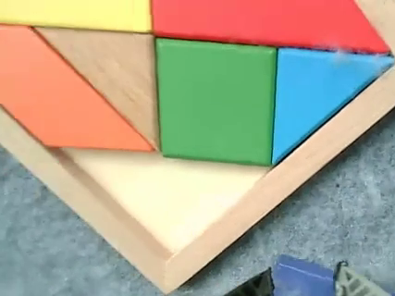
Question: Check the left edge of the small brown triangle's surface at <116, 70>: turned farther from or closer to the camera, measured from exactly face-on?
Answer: farther

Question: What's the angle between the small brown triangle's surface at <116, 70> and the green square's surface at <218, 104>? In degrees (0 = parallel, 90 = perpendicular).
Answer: 1°

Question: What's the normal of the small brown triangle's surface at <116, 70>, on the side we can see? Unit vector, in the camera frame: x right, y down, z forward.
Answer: (-0.26, 0.21, -0.94)

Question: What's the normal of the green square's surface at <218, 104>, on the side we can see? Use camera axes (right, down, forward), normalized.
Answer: (-0.26, 0.20, -0.94)

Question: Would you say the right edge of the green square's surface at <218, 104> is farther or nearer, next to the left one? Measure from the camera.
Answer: nearer

